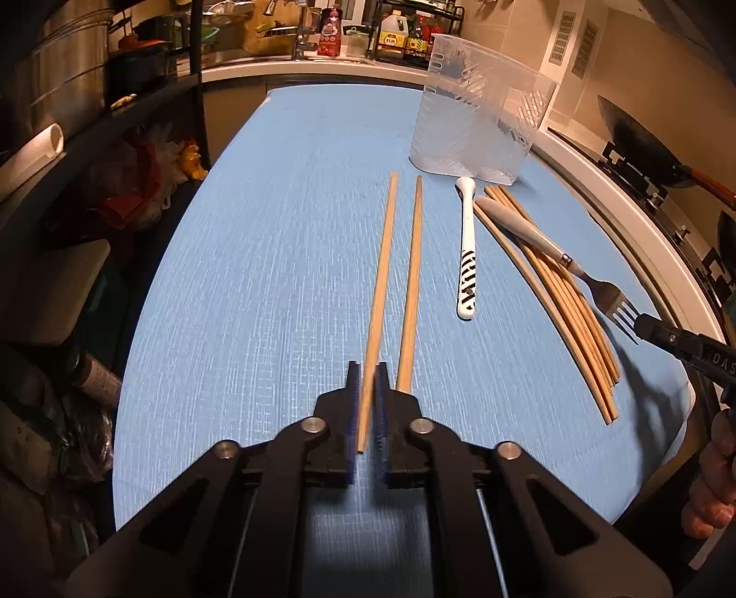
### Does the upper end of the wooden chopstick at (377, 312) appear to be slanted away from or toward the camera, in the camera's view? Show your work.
Ends: upper (394, 171); lower (358, 452)
Axis, lower to upper (right, down, forward): (0.12, -0.76, 0.64)
Result: Away from the camera.

